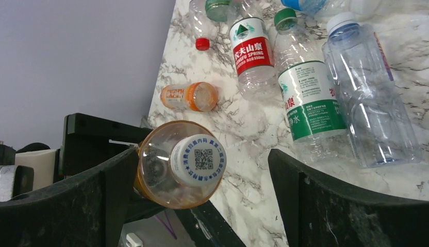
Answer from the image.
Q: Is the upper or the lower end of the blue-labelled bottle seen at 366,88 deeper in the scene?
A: upper
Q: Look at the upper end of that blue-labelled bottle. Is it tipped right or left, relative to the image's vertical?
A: left
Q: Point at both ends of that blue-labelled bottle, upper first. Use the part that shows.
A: 341,12 and 391,165
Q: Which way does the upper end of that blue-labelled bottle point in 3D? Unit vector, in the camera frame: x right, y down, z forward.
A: x=-0.20, y=-0.97, z=0.16
